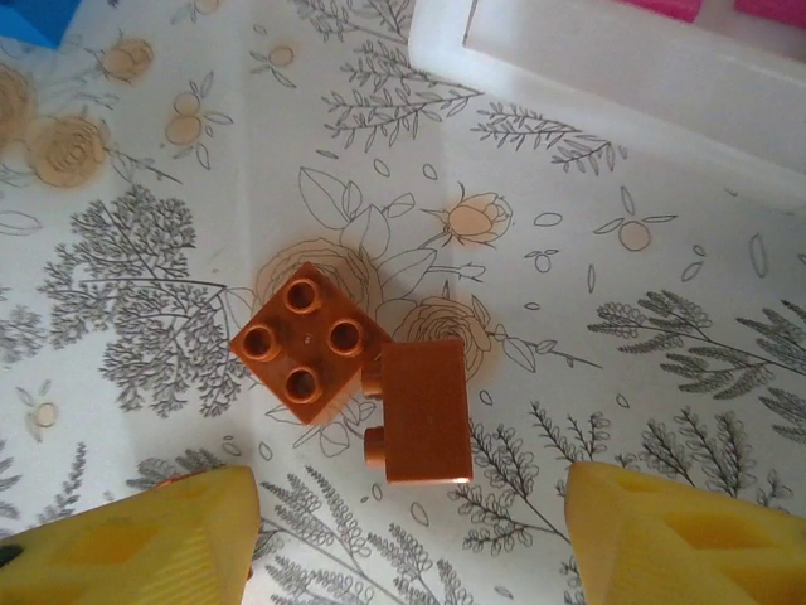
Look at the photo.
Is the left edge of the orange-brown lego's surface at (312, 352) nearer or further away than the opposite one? further away
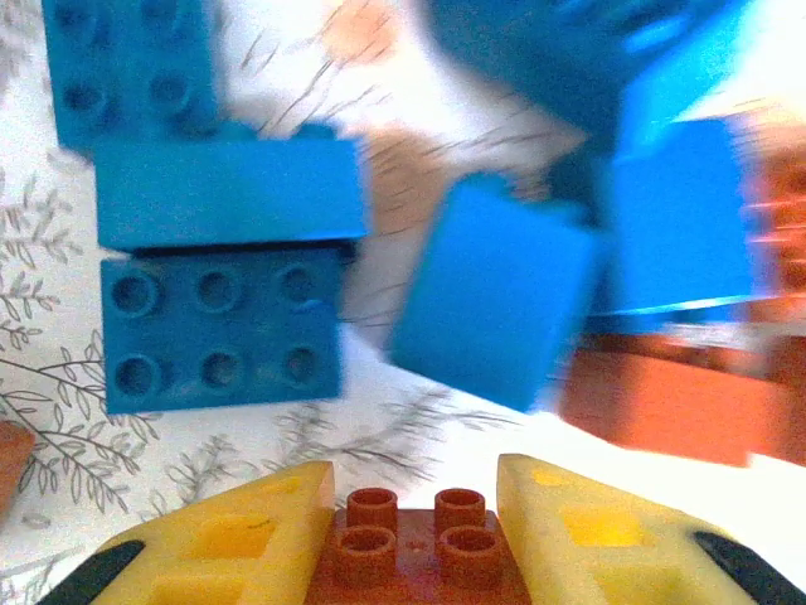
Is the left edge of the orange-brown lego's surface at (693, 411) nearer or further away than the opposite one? nearer
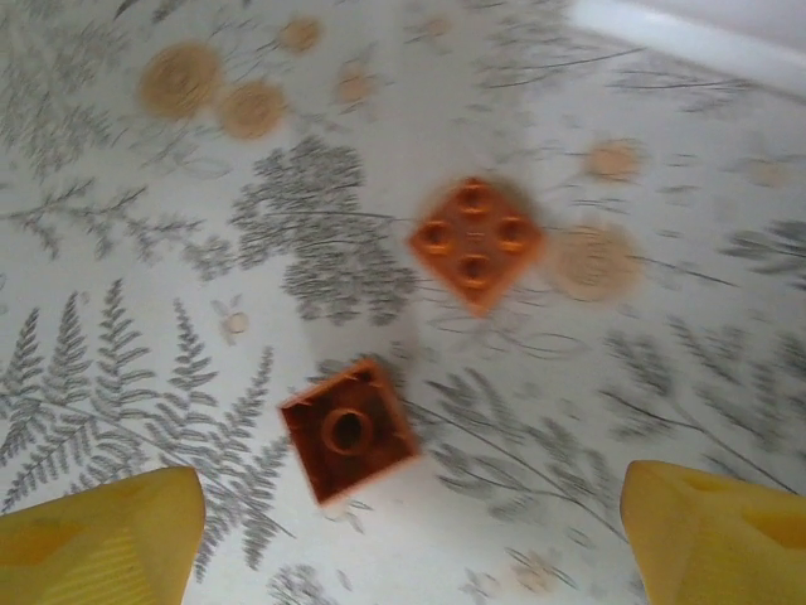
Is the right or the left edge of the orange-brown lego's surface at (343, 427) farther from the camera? left
